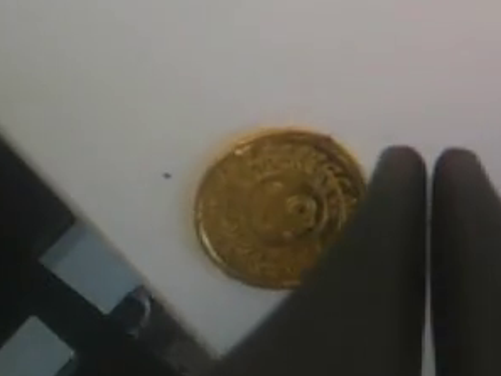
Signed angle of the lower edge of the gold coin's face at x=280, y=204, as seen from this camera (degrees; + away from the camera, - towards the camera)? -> 23
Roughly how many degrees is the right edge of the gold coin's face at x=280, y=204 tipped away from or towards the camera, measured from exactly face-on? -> 2 degrees towards
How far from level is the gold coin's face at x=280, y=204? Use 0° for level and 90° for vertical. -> 0 degrees
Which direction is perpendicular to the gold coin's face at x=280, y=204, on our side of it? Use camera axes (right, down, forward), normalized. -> (-0.07, 0.37, -0.93)
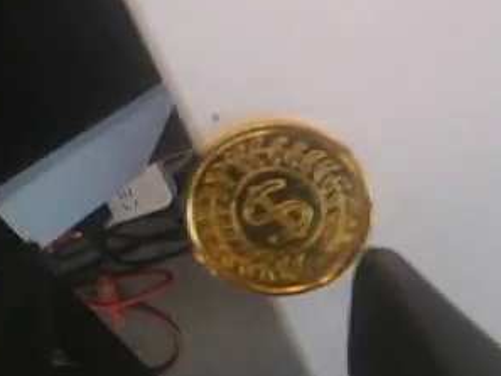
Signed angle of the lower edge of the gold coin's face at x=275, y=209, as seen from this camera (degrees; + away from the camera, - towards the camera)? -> 14
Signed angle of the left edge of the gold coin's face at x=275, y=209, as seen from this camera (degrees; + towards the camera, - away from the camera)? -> 4
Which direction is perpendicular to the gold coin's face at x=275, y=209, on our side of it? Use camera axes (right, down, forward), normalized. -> (0.05, 0.22, -0.97)
